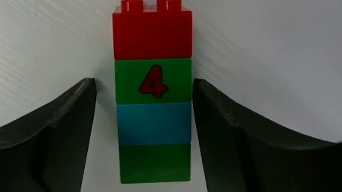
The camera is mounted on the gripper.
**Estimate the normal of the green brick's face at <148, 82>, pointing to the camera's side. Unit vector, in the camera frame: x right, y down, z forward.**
x=0.06, y=0.37, z=-0.93

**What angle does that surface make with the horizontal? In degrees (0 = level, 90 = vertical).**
3 degrees

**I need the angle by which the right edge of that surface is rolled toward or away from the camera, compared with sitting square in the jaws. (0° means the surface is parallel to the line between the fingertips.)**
1 degree toward

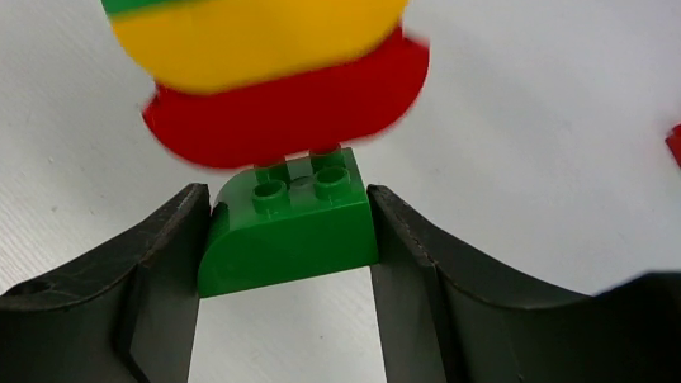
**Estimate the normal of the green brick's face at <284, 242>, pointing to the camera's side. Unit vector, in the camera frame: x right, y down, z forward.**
x=0.15, y=0.50, z=-0.85

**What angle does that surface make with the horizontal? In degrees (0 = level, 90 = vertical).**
31 degrees

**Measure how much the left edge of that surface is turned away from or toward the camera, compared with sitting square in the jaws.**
4 degrees toward

